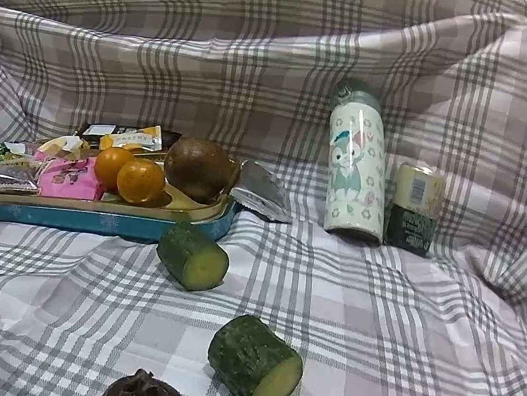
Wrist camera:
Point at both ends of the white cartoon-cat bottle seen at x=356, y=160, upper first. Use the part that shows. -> x=350, y=80 and x=355, y=241
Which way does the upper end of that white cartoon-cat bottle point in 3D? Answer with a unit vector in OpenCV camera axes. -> (0.11, -0.91, 0.39)
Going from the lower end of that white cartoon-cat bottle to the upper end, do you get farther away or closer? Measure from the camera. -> farther away
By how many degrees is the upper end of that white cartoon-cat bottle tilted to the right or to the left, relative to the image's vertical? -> 2° left
